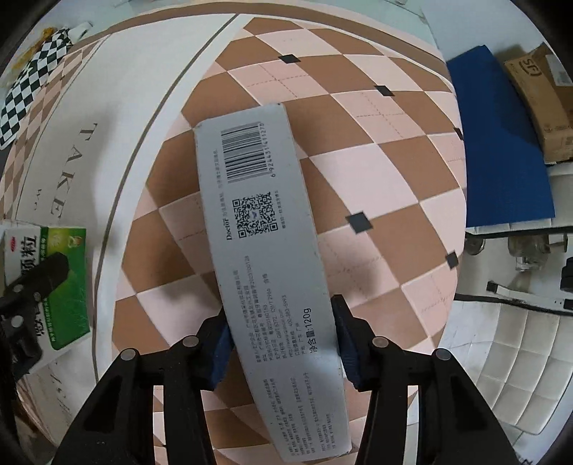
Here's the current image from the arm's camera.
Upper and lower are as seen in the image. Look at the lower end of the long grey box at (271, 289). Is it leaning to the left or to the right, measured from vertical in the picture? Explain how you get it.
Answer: Ends: lower (318, 461); upper (235, 110)
Result: to the right
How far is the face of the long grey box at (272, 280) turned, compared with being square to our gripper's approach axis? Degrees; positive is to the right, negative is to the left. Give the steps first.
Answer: Normal (right, down, forward): (0.03, -0.10, -0.99)
Fingers: (-0.01, -0.21, 0.98)
Result: 2
